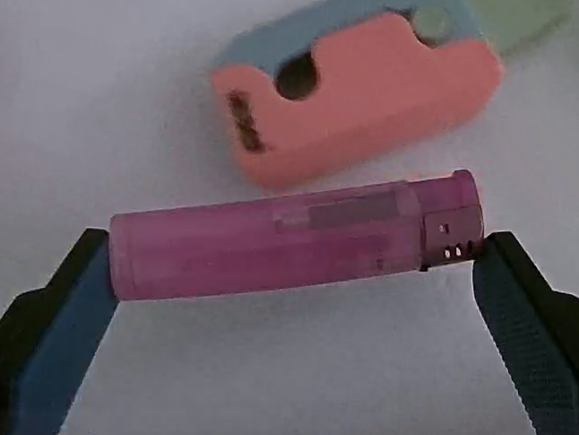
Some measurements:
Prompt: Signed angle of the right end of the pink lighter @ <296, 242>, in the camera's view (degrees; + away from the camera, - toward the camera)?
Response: -1

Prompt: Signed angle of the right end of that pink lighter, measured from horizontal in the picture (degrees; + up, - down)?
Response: 9

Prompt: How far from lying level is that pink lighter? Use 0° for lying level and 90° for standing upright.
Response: 5 degrees

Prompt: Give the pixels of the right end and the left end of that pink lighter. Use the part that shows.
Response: <481, 207> and <109, 265>

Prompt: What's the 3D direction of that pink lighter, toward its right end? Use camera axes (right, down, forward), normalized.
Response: [0.99, -0.15, -0.01]

